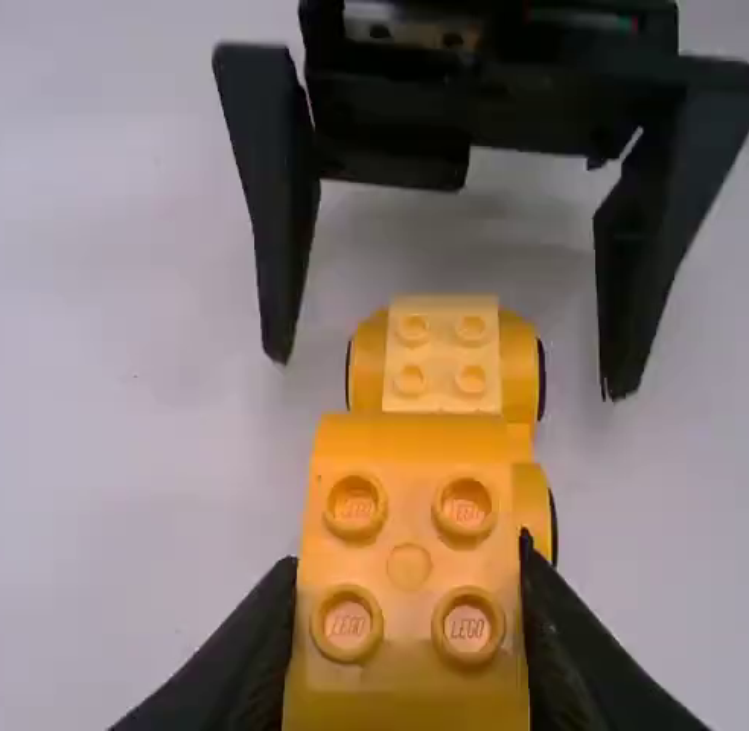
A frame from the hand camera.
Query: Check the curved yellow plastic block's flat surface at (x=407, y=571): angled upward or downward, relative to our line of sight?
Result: up
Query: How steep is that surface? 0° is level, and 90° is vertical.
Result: 4°
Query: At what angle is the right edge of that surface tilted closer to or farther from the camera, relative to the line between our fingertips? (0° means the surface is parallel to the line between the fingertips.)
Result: 2° closer
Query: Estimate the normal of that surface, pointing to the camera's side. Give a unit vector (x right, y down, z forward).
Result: (-0.09, -0.46, -0.88)
